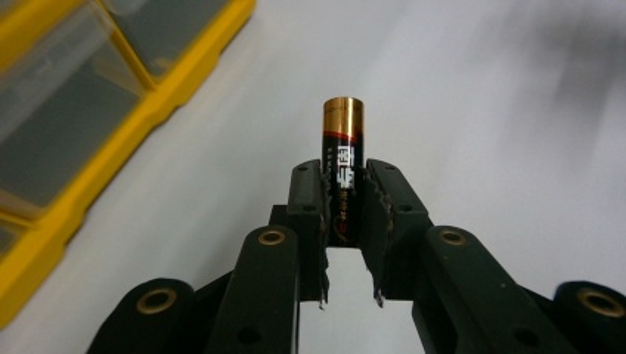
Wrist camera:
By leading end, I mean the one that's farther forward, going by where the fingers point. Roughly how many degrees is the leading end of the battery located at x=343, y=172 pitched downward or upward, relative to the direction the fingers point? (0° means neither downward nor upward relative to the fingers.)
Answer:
Up by 67°
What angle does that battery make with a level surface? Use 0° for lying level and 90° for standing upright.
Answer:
17°
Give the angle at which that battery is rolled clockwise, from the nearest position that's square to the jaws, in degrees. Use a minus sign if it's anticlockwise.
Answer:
-1
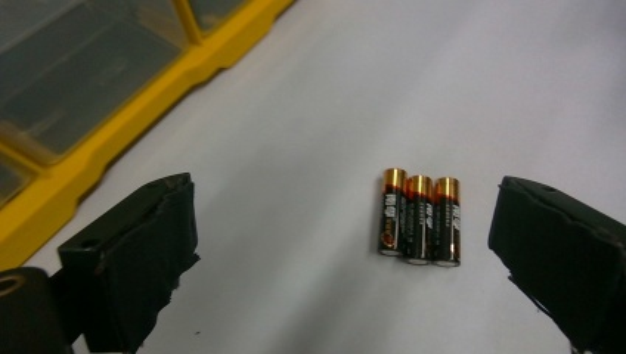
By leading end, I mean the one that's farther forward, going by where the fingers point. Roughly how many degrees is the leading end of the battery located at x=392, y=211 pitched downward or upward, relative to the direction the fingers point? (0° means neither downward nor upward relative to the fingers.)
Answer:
Up by 48°
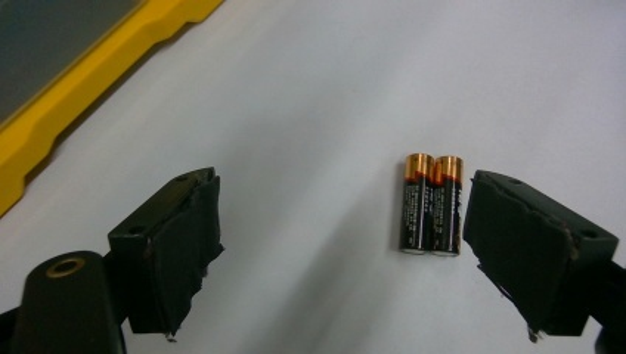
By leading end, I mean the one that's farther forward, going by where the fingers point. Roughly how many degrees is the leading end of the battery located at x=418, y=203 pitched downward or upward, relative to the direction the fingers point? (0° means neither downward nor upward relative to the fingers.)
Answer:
Up by 58°
